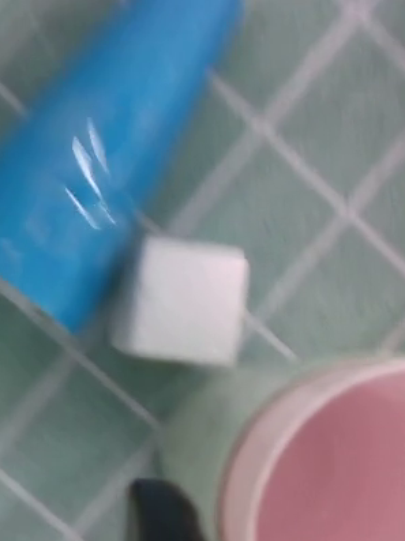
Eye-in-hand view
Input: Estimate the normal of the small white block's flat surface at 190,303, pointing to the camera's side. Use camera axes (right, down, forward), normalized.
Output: [0.27, -0.08, -0.96]
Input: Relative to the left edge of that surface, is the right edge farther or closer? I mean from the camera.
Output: farther
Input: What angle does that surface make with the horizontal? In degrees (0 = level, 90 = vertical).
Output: 1°
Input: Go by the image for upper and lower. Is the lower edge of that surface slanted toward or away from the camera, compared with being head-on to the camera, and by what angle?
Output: toward by 2°
